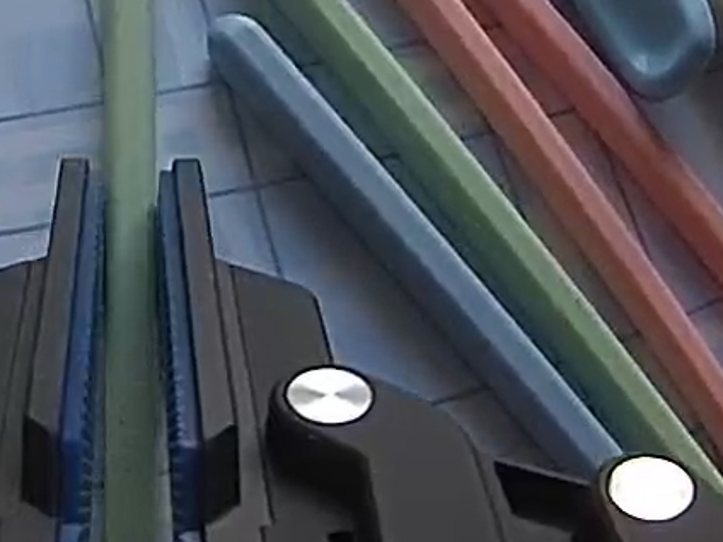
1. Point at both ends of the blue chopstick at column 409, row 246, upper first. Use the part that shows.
column 213, row 20 and column 601, row 470
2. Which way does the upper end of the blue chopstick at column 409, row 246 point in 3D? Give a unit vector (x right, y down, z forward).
x=-0.64, y=-0.76, z=0.08
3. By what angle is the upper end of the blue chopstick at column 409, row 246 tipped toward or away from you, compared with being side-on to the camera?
away by 4 deg
